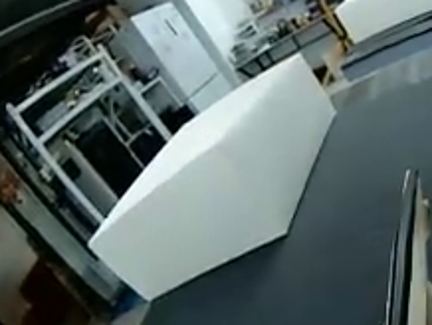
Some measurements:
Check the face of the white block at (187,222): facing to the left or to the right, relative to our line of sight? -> to the left
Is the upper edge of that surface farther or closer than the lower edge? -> closer
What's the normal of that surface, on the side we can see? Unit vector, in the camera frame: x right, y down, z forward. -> [-0.37, 0.46, -0.81]
